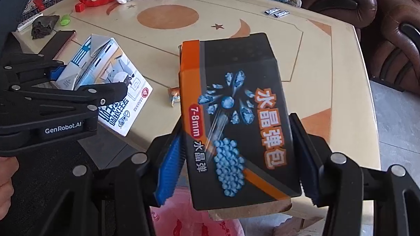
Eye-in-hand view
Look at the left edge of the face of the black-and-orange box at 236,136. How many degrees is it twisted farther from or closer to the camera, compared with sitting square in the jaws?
0 degrees
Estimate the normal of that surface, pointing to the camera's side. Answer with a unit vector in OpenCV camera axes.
x=-0.13, y=-0.15, z=-0.98
